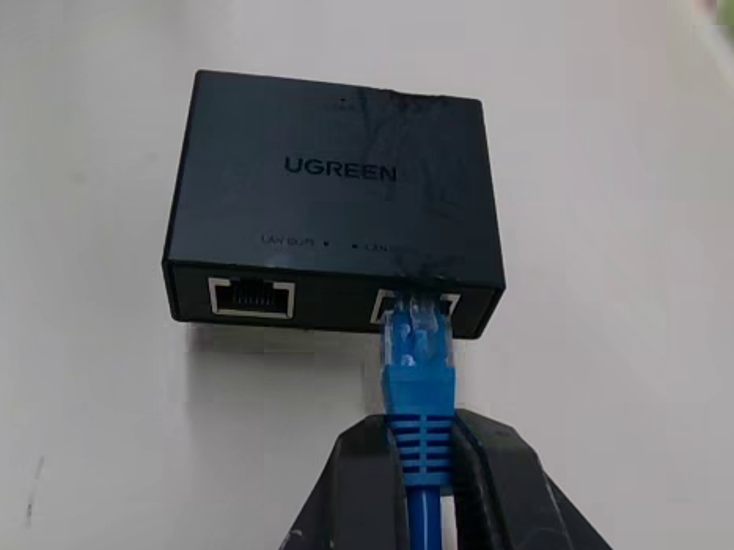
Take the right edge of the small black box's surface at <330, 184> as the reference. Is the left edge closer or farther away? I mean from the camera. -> closer
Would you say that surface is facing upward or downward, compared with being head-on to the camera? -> up
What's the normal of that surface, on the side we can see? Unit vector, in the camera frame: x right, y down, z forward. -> [0.16, -0.56, -0.81]
